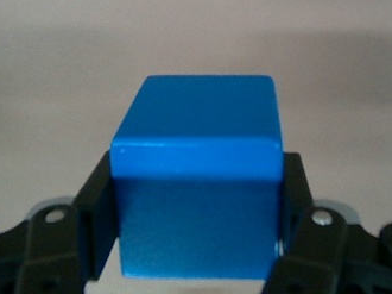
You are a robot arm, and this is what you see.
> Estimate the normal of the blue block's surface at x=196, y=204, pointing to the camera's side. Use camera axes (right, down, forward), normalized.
x=-0.12, y=0.46, z=-0.88
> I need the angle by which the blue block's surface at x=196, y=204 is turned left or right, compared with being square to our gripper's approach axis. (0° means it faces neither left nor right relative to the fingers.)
3 degrees left.
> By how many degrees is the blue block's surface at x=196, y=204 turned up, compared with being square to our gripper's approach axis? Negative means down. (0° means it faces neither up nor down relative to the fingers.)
-4
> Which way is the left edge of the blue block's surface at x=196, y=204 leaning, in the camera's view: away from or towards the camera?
Away from the camera.
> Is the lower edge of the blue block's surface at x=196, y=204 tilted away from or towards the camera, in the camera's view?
Away from the camera.
